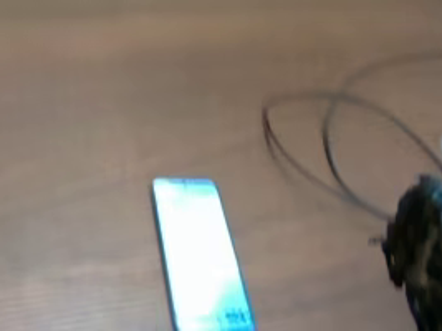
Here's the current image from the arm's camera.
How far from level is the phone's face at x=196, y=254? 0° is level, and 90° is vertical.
0°.

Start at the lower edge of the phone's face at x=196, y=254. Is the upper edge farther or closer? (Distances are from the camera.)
Farther.

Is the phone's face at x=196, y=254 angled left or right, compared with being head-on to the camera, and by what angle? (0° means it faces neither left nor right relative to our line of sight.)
20° right.

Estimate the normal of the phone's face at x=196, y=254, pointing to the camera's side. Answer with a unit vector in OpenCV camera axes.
x=0.32, y=-0.60, z=-0.74

